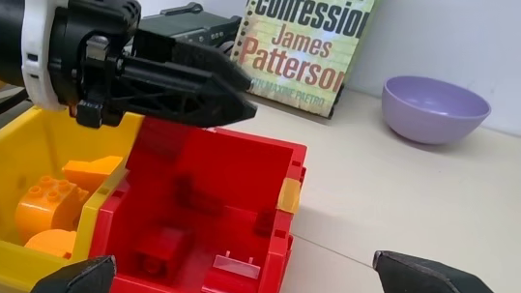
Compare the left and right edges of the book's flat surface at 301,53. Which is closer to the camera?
Right
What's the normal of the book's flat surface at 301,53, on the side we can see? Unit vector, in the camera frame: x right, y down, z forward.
(-0.31, -0.03, -0.95)
